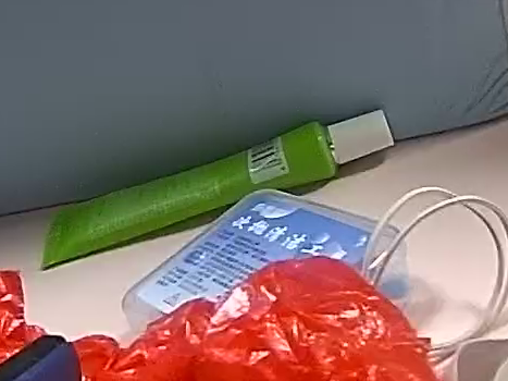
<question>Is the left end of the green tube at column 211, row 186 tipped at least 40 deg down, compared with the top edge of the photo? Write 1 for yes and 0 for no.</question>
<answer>0</answer>
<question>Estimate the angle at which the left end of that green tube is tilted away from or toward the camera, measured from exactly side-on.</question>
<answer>away from the camera by 15 deg</answer>
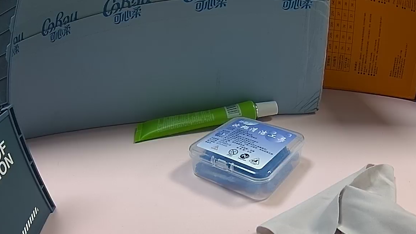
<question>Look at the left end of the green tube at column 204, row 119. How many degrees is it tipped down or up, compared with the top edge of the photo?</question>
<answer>down by 12 deg</answer>
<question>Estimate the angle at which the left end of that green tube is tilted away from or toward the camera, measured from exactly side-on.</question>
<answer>toward the camera by 2 deg</answer>
